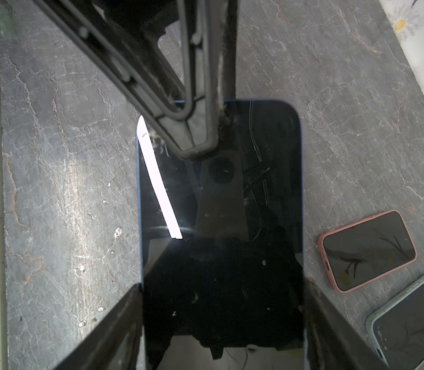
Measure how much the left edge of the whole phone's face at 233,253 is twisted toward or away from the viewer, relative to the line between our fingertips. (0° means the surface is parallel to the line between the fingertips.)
1° away

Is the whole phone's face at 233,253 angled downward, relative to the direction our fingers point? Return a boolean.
false

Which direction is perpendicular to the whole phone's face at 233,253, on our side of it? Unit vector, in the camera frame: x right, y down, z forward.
[-0.05, 0.02, -1.00]

